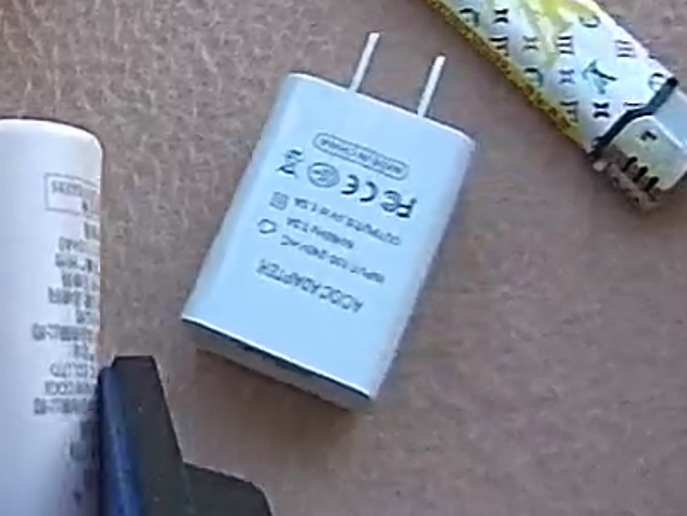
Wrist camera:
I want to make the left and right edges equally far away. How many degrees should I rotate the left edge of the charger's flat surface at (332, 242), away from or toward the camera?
Turn it away from the camera by 2 degrees
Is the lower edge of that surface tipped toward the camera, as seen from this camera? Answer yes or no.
Yes
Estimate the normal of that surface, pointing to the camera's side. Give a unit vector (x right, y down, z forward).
x=0.05, y=-0.25, z=-0.97
